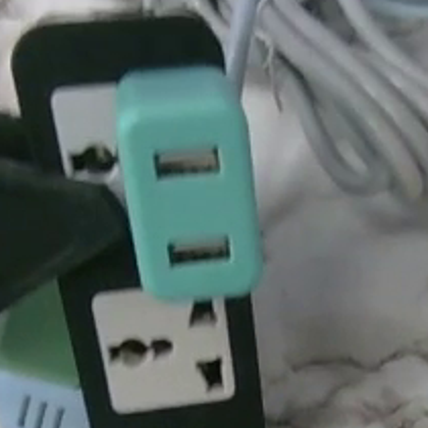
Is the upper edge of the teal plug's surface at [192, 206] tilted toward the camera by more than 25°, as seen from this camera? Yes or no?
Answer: No.
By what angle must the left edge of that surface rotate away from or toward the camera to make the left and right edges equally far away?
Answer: Turn it 2° away from the camera.
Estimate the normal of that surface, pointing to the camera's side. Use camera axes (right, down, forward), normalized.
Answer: [0.05, 0.25, -0.97]
